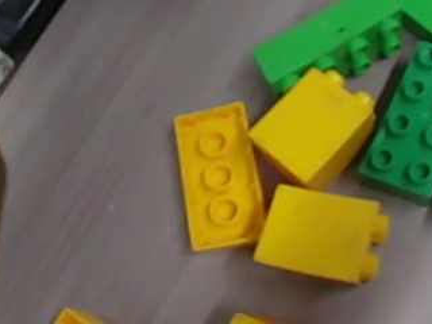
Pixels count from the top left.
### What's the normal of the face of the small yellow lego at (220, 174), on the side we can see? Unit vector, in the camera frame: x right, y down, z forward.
(-0.27, -0.31, -0.91)

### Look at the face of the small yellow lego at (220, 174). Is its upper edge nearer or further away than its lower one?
Further away

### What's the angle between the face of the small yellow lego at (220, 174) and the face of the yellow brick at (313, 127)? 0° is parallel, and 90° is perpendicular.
0 degrees

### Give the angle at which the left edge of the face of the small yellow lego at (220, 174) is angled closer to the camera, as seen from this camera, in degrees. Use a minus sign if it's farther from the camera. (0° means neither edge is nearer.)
-16

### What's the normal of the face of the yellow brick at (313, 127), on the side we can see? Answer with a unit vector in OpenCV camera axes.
(-0.28, -0.30, -0.91)

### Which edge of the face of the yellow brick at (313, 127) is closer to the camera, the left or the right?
Right

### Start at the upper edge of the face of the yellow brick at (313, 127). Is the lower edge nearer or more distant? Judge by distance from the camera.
Nearer

